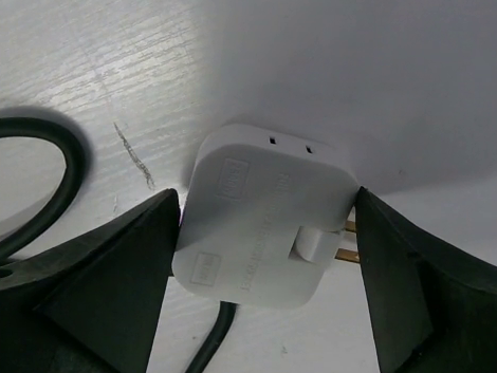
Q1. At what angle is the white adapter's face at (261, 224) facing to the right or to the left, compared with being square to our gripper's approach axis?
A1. right by 8 degrees

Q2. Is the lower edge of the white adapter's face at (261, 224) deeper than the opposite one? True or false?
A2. true

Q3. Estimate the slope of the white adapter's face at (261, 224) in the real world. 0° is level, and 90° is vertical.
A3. 9 degrees

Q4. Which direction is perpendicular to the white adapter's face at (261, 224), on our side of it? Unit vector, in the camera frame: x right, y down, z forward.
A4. [0.03, 0.42, -0.91]

